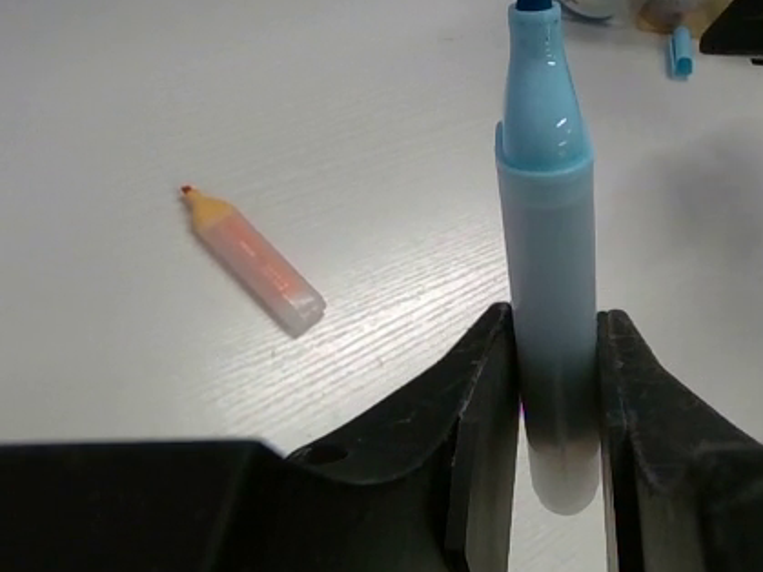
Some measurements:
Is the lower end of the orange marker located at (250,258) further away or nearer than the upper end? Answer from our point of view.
Nearer
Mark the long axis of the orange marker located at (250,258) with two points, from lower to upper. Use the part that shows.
(313,324) and (184,187)
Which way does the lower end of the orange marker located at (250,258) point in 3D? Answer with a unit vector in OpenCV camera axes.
(0.67, 0.72, -0.21)
